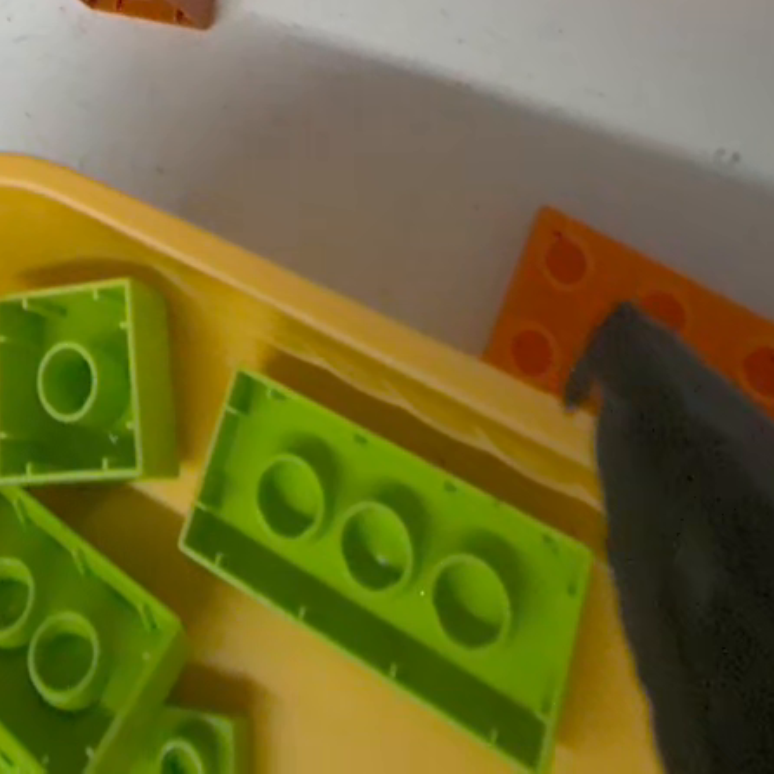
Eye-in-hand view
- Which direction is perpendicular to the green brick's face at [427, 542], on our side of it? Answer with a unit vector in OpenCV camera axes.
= [-0.20, -0.06, -0.98]
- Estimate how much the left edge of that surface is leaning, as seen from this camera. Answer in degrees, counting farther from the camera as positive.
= 10
